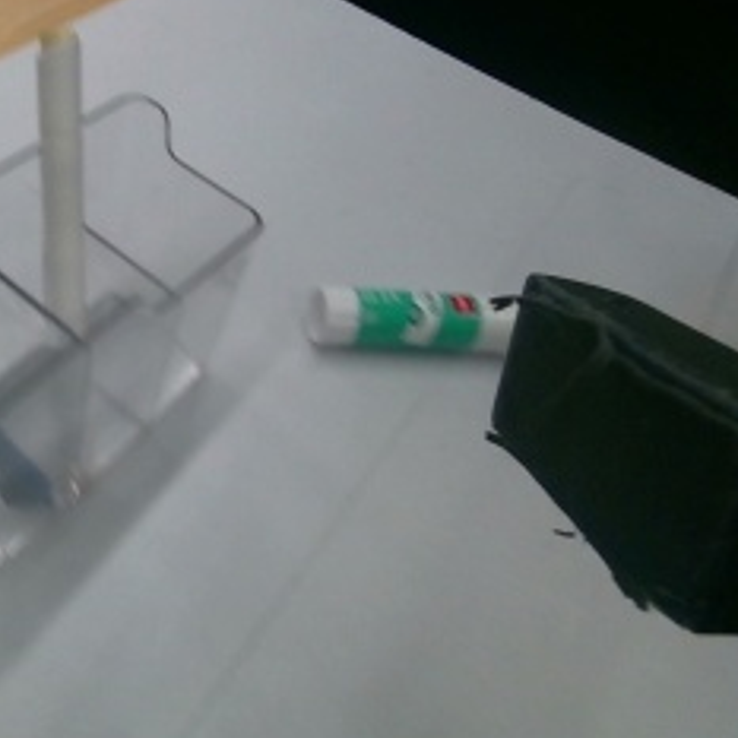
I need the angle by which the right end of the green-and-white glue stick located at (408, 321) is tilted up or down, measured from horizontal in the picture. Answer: 3° down
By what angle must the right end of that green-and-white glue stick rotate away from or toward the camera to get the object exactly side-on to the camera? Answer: Turn it 27° toward the camera
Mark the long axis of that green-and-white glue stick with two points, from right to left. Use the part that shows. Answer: (516, 326) and (309, 316)
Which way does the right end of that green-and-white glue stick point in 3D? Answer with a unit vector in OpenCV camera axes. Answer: [0.91, 0.04, 0.41]
